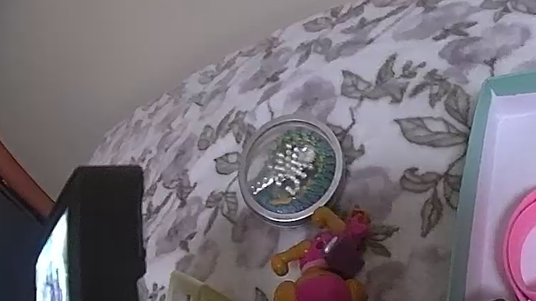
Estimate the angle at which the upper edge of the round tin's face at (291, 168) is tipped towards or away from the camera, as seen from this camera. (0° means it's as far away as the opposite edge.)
22° away

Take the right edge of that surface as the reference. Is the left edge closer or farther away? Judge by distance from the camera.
Farther away

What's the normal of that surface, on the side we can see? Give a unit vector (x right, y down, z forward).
(-0.25, -0.40, -0.88)

